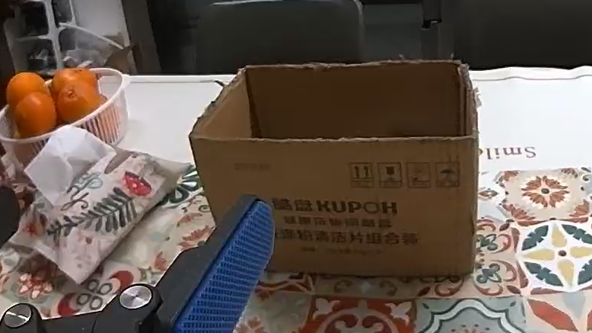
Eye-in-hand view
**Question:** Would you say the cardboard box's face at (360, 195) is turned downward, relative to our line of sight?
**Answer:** Yep.

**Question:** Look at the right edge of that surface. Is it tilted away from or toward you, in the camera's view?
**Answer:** Toward me.

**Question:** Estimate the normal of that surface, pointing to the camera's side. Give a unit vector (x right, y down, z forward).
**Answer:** [-0.26, 0.58, -0.77]

